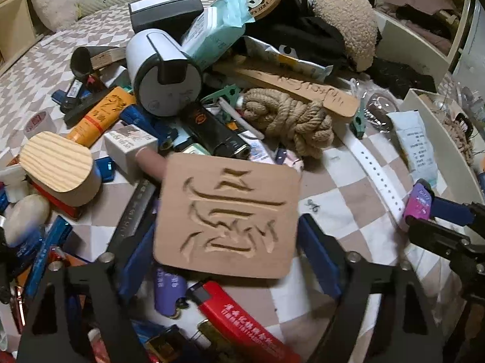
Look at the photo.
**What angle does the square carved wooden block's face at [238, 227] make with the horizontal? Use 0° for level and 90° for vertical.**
22°

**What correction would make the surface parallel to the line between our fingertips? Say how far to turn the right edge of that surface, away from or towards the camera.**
Turn it towards the camera by 1°

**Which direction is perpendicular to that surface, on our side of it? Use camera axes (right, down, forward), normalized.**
(0.10, -0.16, -0.98)

